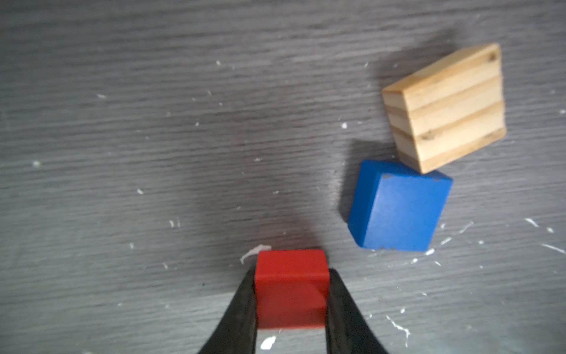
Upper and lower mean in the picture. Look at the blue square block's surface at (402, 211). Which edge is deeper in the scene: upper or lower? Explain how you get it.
Normal (right, down, forward): [0.02, 0.36, -0.93]
Result: lower
